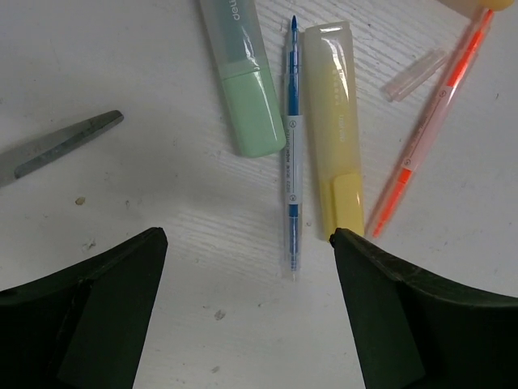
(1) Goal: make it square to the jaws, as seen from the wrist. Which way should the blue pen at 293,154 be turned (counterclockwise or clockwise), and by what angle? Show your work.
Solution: Ends: upper 294,16; lower 293,279
Axis, lower to upper (right, down, forward): [-0.03, -0.94, -0.33]
Fingers: [0.00, -0.77, 0.64]
Result: Turn it 1° CW.
